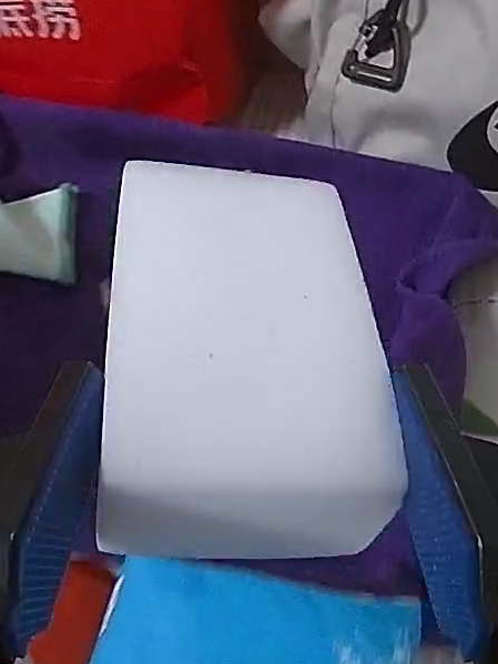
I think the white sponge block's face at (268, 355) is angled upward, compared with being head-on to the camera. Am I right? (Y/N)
Y
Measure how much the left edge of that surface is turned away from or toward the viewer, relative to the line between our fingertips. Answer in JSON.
{"direction": "toward", "degrees": 5}
